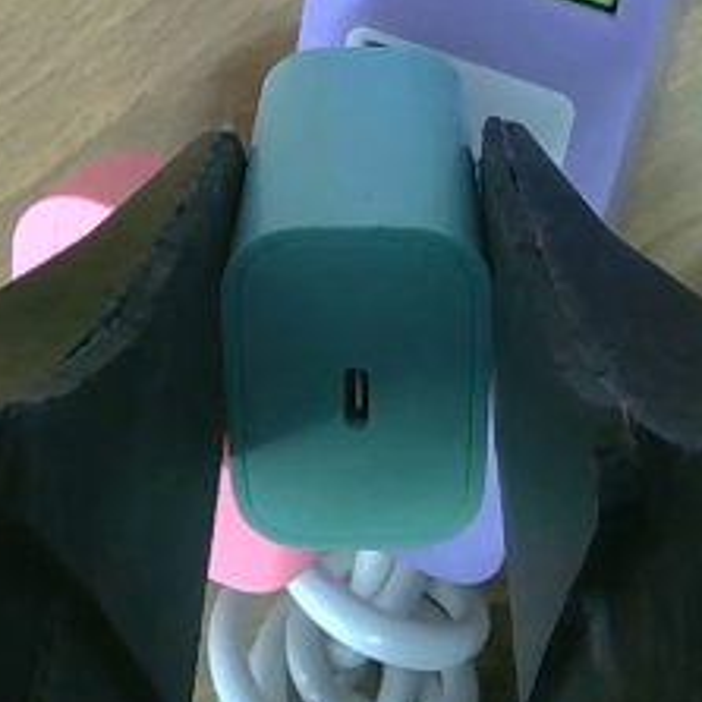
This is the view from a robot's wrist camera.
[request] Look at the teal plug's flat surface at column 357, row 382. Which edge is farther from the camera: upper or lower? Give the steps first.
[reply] Normal (right, down, forward): [-0.06, 0.61, -0.79]
Result: lower
